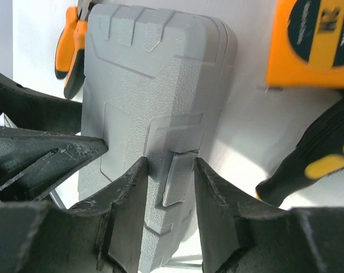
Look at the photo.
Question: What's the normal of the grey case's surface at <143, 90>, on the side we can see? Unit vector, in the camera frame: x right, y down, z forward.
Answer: [-0.65, 0.20, -0.74]

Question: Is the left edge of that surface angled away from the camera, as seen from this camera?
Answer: Yes.

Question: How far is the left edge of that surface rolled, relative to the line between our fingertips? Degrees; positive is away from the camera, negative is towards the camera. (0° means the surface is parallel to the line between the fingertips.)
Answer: 40

